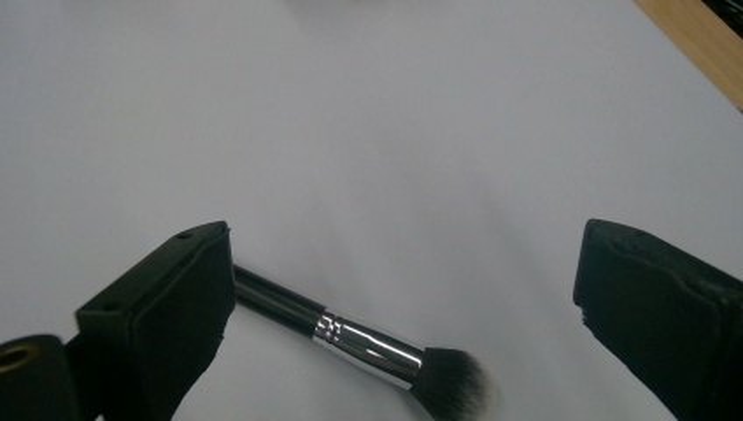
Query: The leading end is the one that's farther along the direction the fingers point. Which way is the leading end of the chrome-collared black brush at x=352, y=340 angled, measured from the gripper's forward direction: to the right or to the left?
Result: to the left
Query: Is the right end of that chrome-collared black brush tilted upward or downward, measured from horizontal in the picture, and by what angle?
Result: 25 deg downward
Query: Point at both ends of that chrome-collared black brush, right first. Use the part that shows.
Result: x=485, y=402 and x=228, y=280
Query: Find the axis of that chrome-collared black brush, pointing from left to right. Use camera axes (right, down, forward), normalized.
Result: [0.91, 0.38, -0.15]
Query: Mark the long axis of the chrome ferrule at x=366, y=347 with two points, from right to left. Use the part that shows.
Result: x=418, y=372 and x=317, y=323
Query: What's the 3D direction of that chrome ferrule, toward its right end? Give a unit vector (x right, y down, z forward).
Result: [0.91, 0.39, -0.14]
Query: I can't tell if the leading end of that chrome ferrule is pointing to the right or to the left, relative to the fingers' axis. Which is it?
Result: to the left
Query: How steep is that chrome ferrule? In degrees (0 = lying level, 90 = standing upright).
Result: 4 deg
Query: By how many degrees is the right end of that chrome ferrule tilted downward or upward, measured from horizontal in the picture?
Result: 26 deg downward
